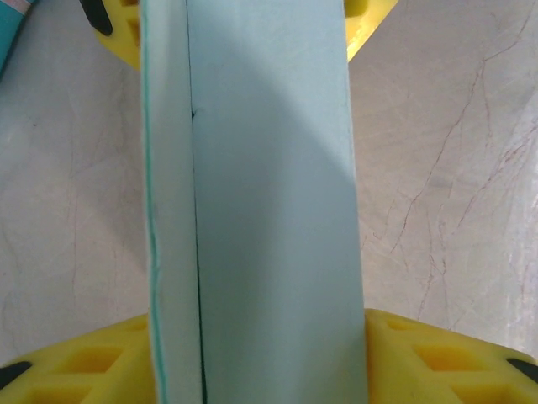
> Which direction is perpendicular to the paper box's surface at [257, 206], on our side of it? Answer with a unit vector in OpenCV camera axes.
(0.16, -0.07, -0.99)
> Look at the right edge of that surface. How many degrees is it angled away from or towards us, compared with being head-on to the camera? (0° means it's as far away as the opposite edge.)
Away from us by 7 deg.
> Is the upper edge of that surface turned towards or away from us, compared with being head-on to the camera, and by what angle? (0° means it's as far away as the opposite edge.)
Away from us by 3 deg.
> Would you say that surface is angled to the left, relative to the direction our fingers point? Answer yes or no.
No.
